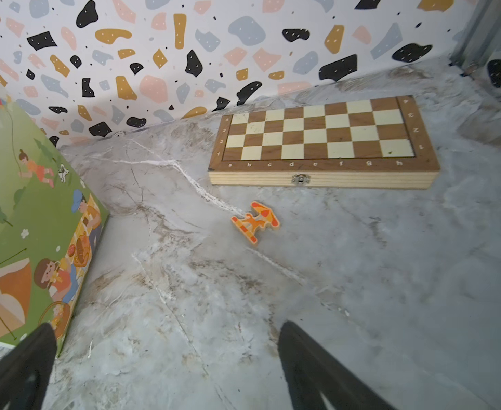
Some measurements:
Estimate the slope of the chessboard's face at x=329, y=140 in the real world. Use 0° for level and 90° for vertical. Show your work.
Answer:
Normal (right, down, forward): [-0.06, -0.58, -0.81]
Up: [-0.07, -0.58, -0.81]
Result: 0°
